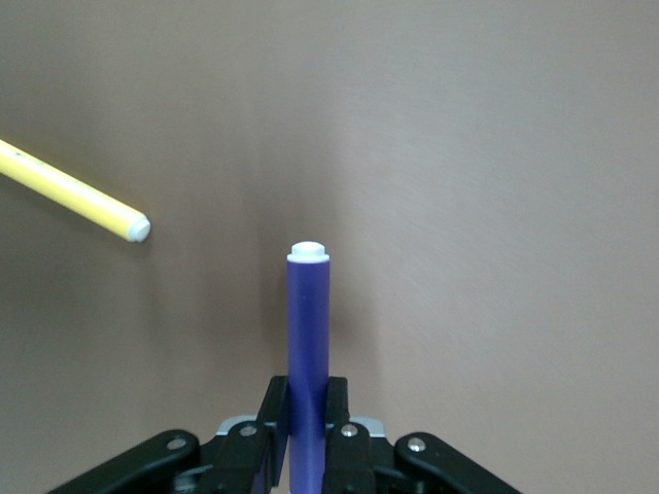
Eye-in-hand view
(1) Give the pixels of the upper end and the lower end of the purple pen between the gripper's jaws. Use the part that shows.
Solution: (307, 242) and (308, 493)
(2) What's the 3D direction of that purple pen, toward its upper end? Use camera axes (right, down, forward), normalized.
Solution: [0.01, -0.99, -0.13]
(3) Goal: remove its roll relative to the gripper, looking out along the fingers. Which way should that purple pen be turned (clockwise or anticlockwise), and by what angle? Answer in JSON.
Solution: {"turn": "anticlockwise", "degrees": 1}
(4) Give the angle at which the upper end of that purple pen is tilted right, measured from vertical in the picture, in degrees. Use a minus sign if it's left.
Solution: 0
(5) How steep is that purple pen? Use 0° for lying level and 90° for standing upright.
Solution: 2°
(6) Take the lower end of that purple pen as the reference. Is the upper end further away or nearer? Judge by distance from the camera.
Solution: Nearer
